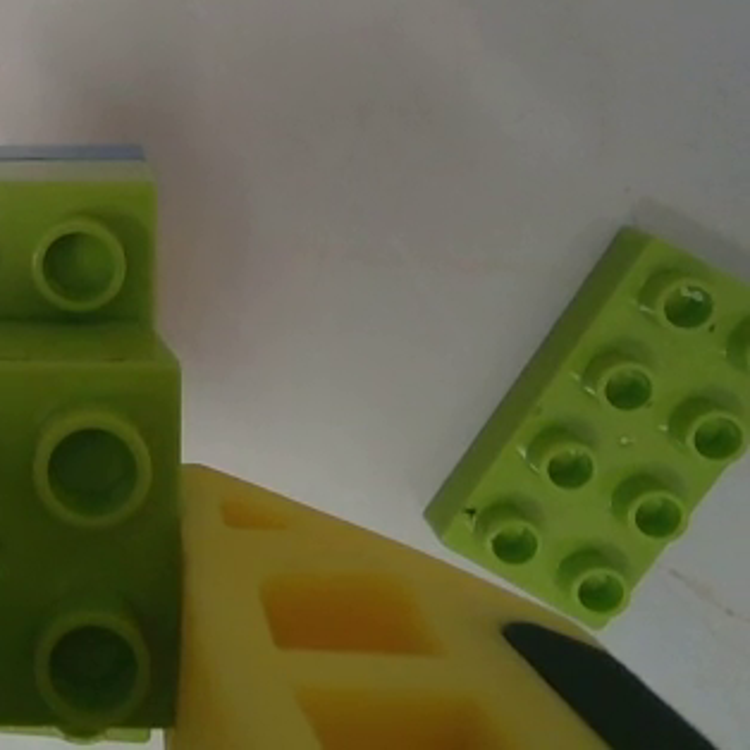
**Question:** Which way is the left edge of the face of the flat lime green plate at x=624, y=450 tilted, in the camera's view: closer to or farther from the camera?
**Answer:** closer

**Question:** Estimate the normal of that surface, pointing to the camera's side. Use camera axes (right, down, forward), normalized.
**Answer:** x=0.19, y=0.29, z=-0.94

